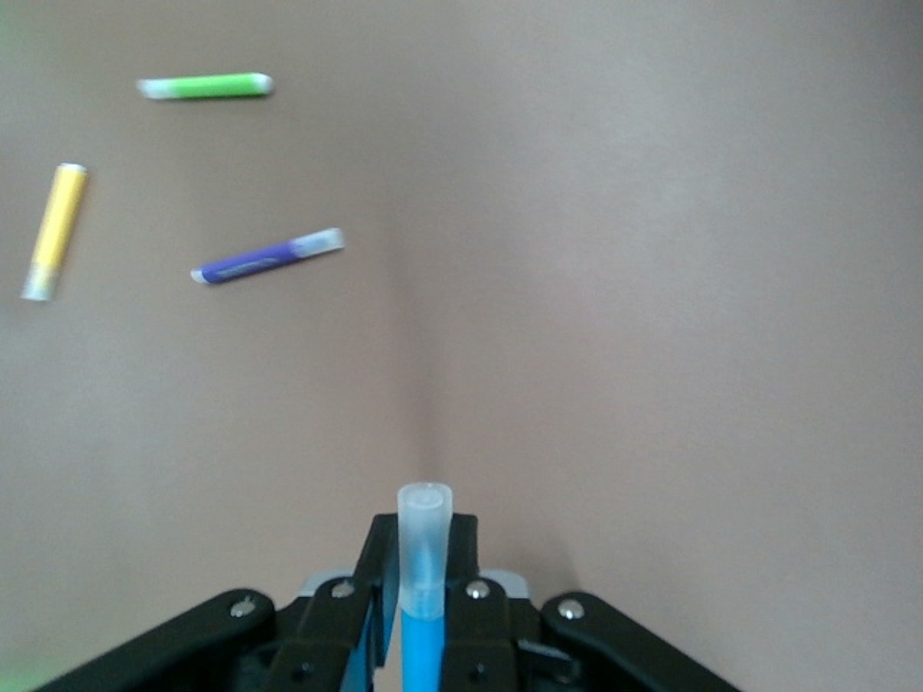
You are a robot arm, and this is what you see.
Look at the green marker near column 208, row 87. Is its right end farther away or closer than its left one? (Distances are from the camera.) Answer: closer
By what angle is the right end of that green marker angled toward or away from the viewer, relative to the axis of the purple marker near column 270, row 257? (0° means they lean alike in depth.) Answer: 12° toward the viewer
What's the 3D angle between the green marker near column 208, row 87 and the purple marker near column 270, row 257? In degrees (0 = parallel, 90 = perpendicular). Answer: 18°
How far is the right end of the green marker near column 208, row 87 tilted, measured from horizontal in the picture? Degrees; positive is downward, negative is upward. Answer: -3
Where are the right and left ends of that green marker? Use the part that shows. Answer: column 273, row 83 and column 138, row 90
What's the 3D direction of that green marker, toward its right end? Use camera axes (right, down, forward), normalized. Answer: x=0.93, y=0.12, z=-0.34
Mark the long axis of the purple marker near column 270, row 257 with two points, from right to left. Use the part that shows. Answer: column 342, row 237 and column 193, row 279
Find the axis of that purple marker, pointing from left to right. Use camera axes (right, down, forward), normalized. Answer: x=0.94, y=-0.19, z=-0.29
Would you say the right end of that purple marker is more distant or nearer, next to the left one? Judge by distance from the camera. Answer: nearer
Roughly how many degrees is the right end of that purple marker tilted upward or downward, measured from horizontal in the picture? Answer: 16° upward
